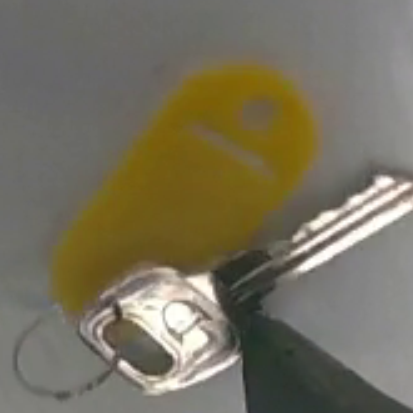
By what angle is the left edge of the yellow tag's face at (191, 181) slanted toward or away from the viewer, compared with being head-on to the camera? 2° away
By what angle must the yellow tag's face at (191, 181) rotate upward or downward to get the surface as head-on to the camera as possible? Turn it 22° up
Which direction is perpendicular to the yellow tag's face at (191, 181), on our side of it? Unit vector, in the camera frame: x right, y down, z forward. [-0.02, 0.40, -0.92]
